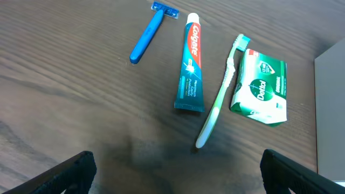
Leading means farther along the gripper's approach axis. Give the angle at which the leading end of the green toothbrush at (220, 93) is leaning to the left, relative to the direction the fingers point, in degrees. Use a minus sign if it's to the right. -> -26
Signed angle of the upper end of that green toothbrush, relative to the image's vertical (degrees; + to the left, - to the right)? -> -18
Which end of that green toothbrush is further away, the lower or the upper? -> The upper end
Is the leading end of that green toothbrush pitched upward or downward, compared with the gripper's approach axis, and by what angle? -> Upward by 32 degrees
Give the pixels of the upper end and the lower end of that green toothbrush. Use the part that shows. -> (240, 33) and (201, 149)
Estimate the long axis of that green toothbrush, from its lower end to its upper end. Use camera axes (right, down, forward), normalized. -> x=0.39, y=-0.78, z=0.49
